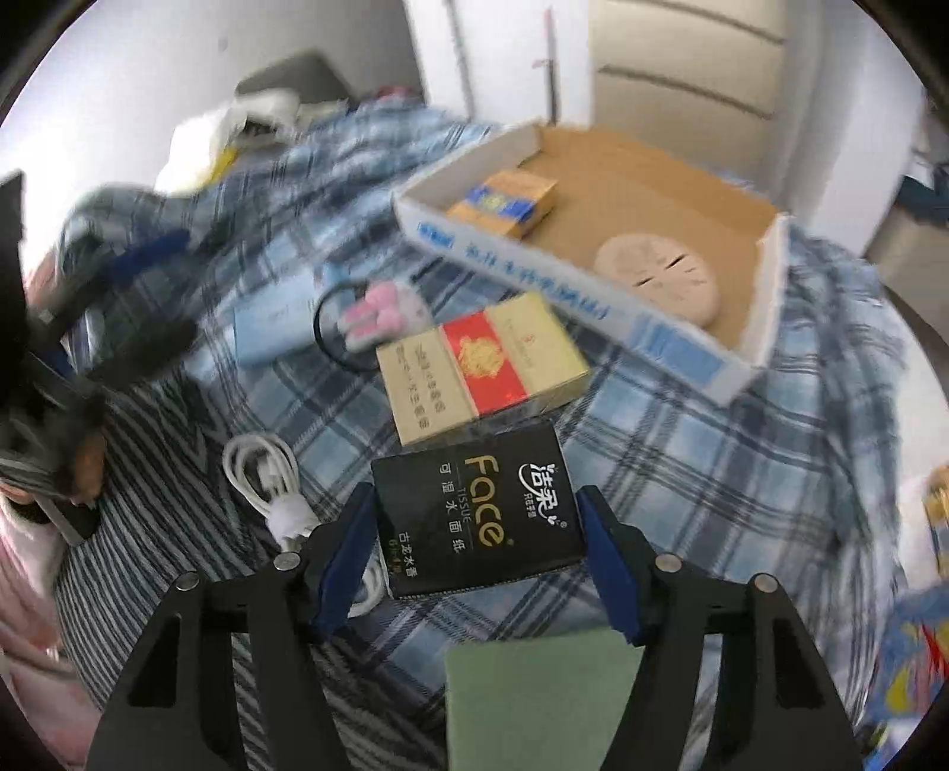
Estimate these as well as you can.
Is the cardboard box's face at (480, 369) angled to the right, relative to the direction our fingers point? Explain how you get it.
Normal (right, down, forward): x=-0.12, y=-0.50, z=-0.86
Fingers: x=-0.01, y=-0.23, z=0.97
Result: no

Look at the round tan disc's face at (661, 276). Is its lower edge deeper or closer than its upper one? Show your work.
Normal (right, down, forward): x=-0.12, y=-0.52, z=-0.85
Result: closer

